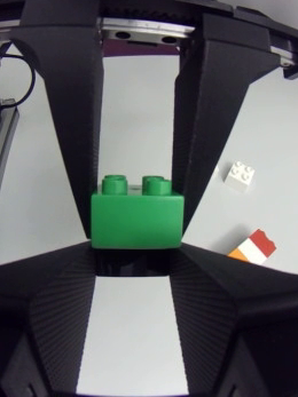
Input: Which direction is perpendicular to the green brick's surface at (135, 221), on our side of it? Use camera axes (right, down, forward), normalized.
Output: [0.08, 0.17, -0.98]
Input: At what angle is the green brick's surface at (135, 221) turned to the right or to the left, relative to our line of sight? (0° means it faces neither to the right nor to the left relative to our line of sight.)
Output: To the right by 2°.
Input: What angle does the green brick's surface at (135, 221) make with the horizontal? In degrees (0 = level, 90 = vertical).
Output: 44°.
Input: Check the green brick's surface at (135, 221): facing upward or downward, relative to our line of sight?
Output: Downward.
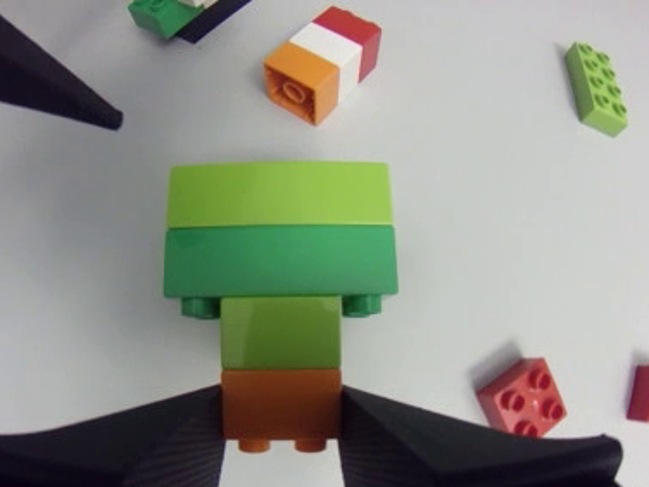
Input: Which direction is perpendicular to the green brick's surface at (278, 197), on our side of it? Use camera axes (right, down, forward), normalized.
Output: [0.09, -0.24, -0.97]
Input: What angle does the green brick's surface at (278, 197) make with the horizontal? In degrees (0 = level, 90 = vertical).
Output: 5°.
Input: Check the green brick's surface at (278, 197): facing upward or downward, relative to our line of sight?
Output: Upward.
